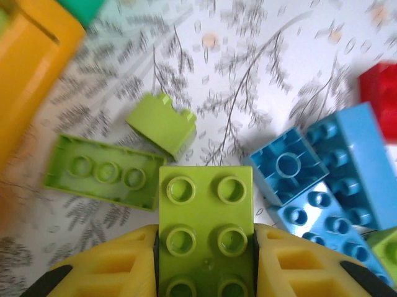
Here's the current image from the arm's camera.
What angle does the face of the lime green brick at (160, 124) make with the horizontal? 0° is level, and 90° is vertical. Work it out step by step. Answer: Normal (right, down, forward): [0.04, -0.18, -0.98]
Up: [0.03, -0.18, -0.98]
Result: 1 deg
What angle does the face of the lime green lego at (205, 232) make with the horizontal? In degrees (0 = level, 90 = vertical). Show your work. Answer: Normal (right, down, forward): [0.02, -0.11, -0.99]
Up: [0.03, -0.18, -0.98]
Result: 4 deg
